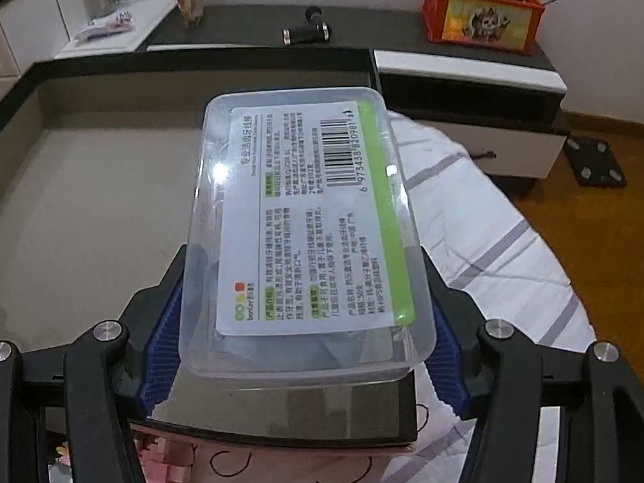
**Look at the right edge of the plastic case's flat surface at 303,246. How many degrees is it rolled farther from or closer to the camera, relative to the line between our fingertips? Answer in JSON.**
{"direction": "closer", "degrees": 1}

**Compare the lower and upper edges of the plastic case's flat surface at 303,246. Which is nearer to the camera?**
lower

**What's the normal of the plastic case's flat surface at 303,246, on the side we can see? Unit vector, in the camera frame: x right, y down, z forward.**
x=0.03, y=-0.46, z=-0.89

